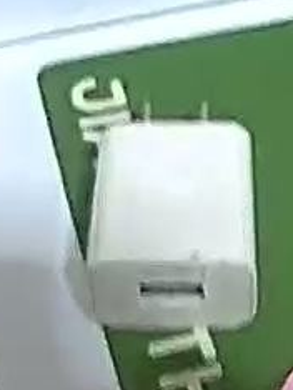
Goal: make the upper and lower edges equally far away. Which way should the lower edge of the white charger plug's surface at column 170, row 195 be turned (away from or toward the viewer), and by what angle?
Turn it 43 degrees away from the viewer.
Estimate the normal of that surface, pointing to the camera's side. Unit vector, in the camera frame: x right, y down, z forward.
(-0.01, -0.68, -0.73)
